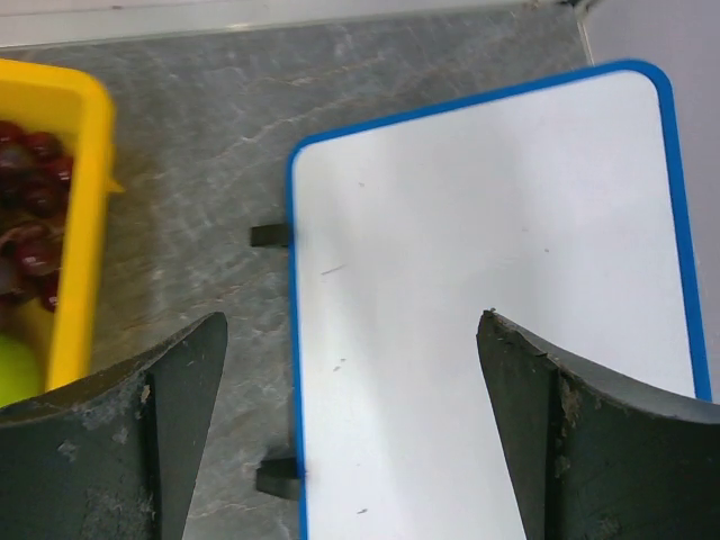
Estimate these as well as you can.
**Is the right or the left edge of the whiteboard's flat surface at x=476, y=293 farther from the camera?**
The left edge

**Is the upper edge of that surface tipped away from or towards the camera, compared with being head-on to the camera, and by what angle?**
Away from the camera by 1 deg

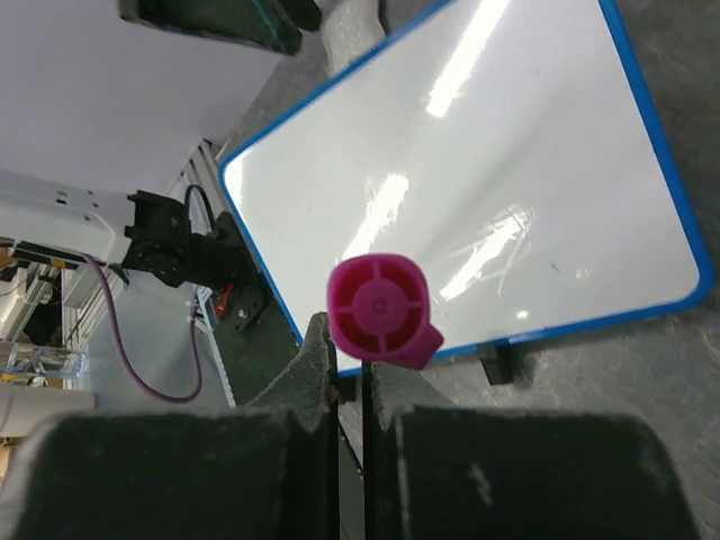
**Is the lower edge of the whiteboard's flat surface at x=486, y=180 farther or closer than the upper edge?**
Farther

